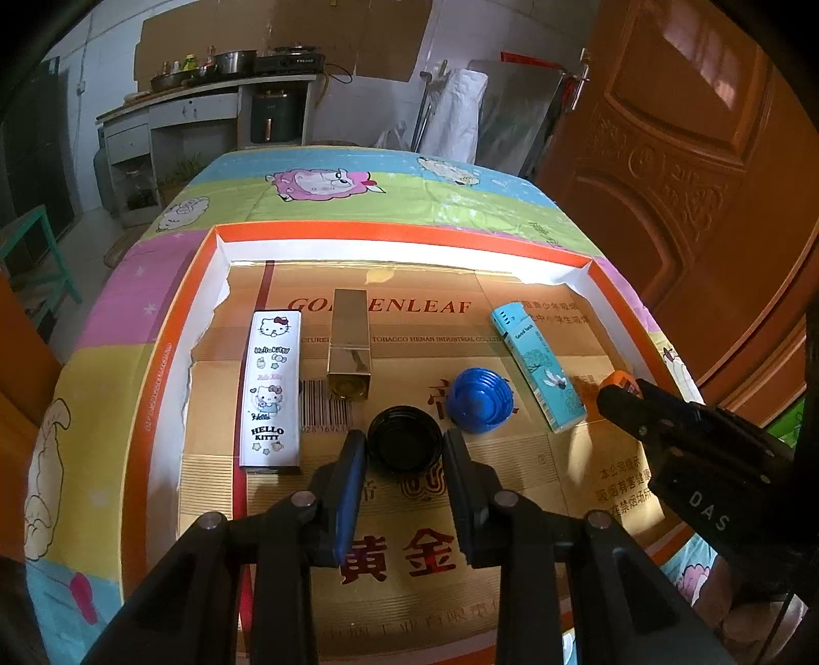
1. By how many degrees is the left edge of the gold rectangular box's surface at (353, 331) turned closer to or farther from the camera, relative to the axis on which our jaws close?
9 degrees closer.
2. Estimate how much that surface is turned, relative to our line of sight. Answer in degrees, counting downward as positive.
-47
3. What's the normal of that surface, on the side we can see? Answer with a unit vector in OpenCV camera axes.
(0.18, -0.72, -0.67)
